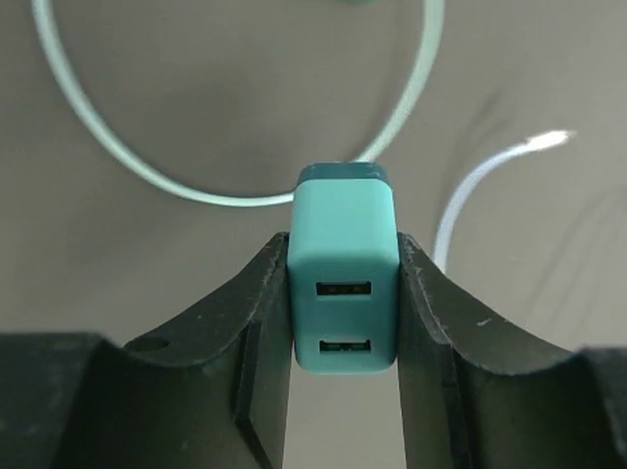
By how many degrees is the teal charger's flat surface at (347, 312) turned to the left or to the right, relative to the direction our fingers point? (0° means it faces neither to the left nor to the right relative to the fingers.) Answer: Right by 1 deg.
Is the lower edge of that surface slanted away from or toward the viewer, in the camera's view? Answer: Away.
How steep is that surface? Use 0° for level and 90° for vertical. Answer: 38 deg.
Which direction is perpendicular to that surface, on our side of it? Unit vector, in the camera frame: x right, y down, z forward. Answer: (-0.05, 0.50, -0.86)
